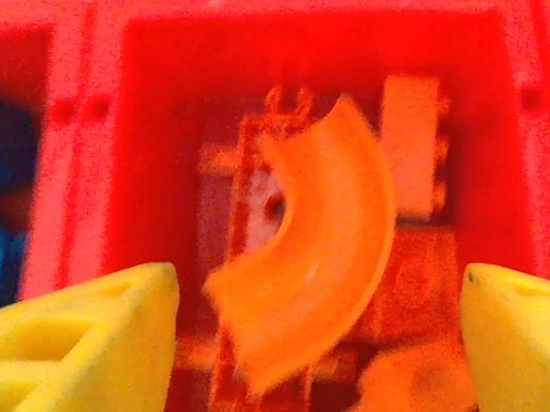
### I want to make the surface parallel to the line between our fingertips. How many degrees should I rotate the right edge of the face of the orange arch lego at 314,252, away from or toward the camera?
Turn it away from the camera by 4°

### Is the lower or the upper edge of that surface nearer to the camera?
The lower edge

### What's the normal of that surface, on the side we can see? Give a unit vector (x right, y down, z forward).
(-0.15, -0.25, -0.96)

